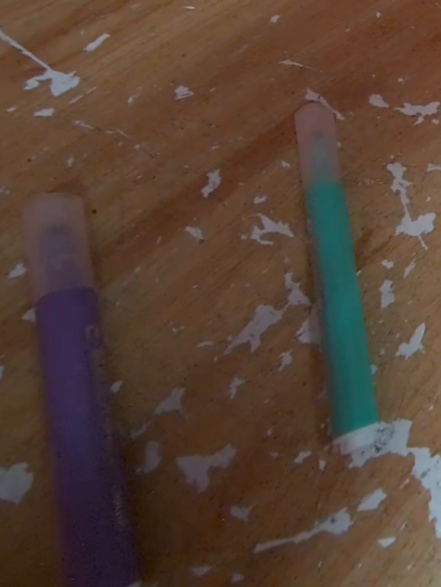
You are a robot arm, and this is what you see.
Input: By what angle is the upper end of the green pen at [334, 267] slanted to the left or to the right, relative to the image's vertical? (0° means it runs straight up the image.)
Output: left by 8 degrees
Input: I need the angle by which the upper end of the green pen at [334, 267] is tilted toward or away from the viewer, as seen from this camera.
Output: away by 17 degrees
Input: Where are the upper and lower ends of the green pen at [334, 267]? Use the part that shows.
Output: [311, 103] and [360, 447]
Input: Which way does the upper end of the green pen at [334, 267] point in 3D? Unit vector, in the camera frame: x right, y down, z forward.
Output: (-0.14, -0.95, 0.27)
